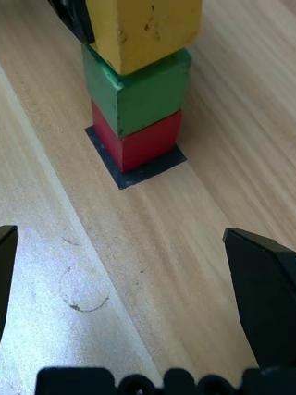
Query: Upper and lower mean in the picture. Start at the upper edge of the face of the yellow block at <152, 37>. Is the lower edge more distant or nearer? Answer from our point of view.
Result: more distant
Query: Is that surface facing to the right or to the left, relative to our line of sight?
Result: right
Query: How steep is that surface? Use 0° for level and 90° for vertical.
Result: 78 deg
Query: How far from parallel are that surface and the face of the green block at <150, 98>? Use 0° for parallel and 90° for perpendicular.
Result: 11 deg
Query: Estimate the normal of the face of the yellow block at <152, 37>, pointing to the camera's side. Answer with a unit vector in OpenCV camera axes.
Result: (0.57, 0.65, -0.50)
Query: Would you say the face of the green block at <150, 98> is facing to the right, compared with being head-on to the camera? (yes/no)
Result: yes
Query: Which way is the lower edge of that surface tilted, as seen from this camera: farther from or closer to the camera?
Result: farther
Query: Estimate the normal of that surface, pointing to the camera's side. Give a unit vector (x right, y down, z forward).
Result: (0.49, 0.78, -0.39)
